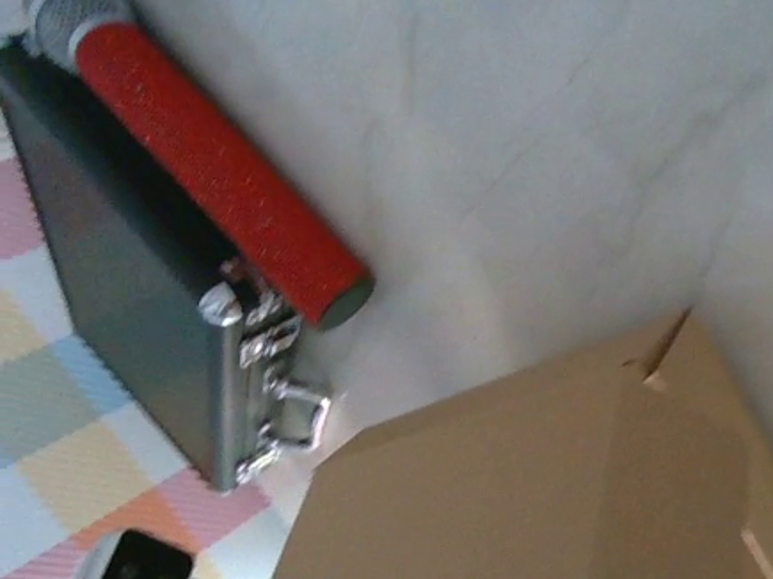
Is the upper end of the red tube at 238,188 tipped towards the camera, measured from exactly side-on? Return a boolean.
False
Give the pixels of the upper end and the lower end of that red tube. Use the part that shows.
90,31 and 354,312
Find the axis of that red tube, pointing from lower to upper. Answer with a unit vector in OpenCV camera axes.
x=-0.65, y=-0.70, z=0.30
